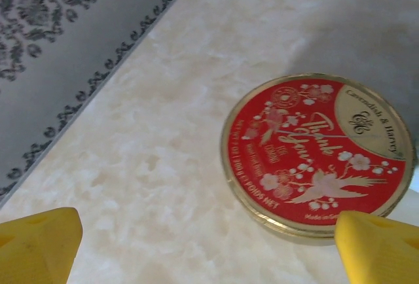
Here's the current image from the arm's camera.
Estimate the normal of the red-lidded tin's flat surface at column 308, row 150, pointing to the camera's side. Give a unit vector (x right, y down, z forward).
x=-0.23, y=-0.48, z=-0.84
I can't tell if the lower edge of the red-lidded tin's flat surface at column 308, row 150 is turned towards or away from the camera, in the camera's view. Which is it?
Towards the camera
